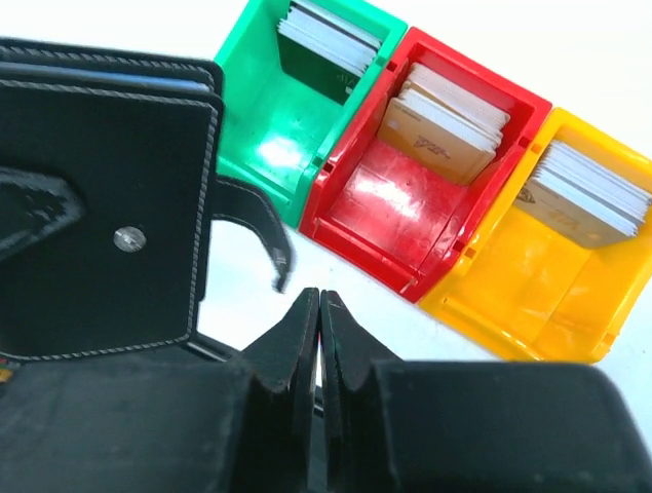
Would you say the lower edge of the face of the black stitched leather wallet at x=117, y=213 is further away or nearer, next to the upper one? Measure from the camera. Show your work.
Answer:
Normal (right, down, forward): [0.40, 0.59, -0.71]
Result: Further away
